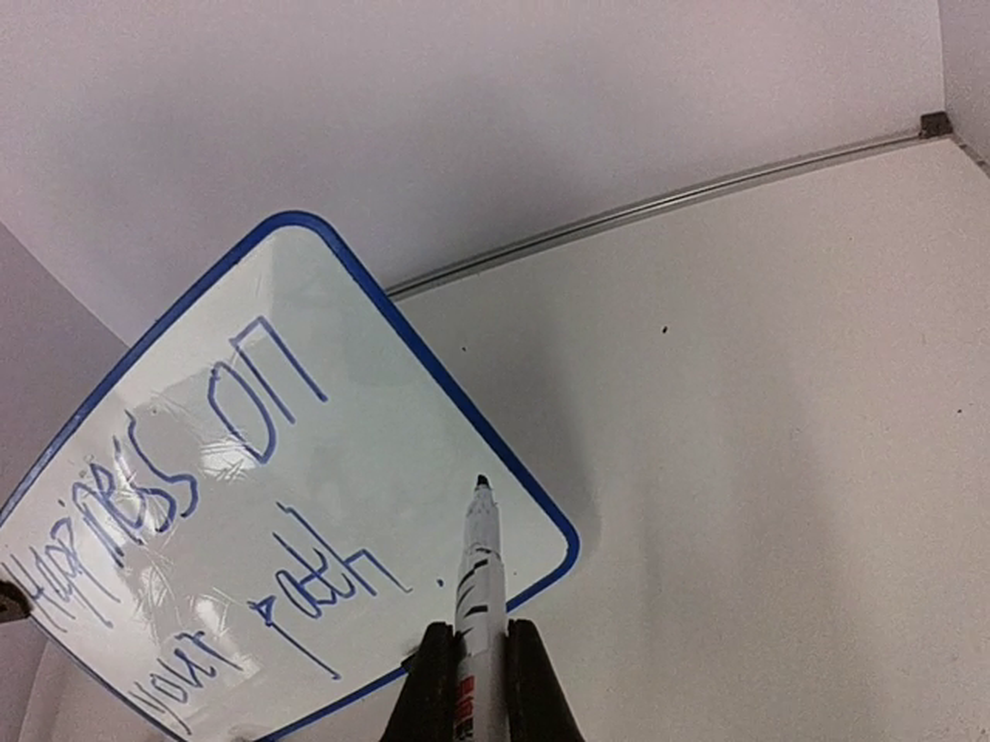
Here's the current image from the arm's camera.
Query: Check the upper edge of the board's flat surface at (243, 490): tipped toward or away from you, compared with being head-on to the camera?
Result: toward me
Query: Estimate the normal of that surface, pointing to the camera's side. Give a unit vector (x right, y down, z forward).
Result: (0.14, 0.26, -0.96)
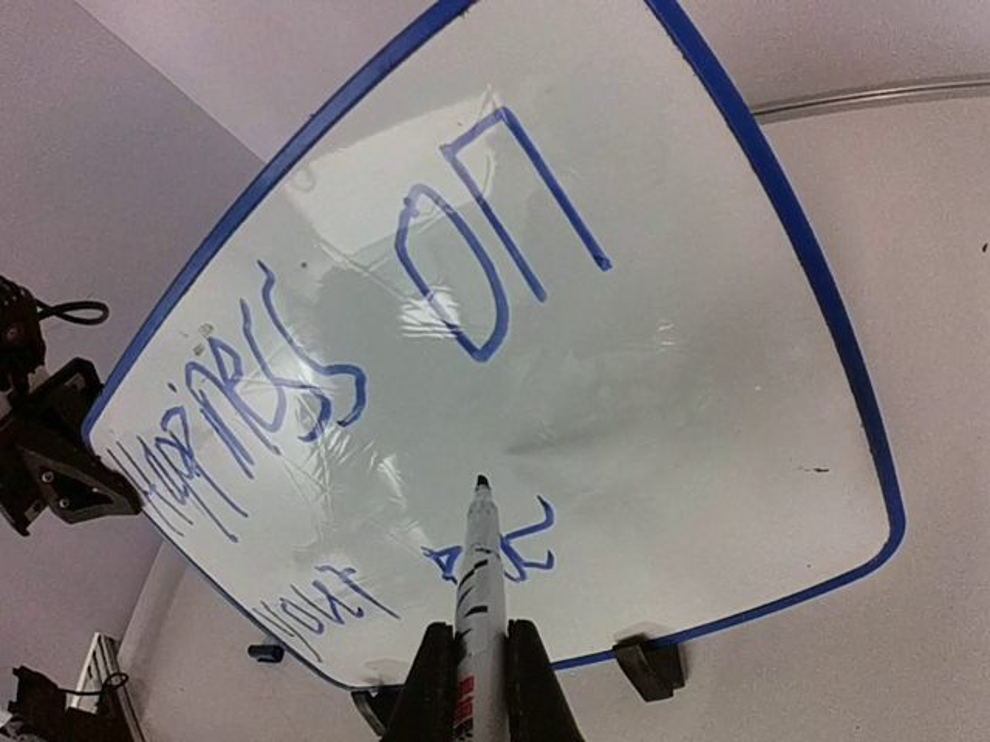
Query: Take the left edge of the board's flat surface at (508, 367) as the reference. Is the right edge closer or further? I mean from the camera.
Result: closer
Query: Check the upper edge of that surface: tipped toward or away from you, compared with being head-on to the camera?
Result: toward me
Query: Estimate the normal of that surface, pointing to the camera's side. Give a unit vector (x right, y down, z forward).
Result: (-0.21, 0.48, -0.85)
